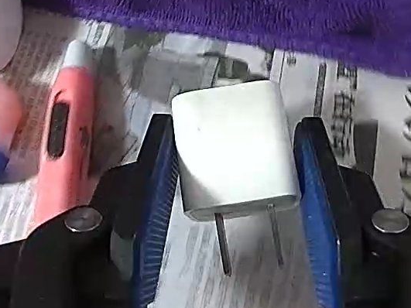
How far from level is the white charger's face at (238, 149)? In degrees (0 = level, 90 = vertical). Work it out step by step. Normal (right, down, forward): (-0.20, -0.20, -0.96)
Up: (-0.13, -0.27, -0.96)
Result: 5 deg
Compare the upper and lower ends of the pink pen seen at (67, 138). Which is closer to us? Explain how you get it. Ends: lower (54, 235); upper (85, 42)
Axis, upper to lower (right, down, forward): (-0.03, 0.94, -0.34)
Result: Lower
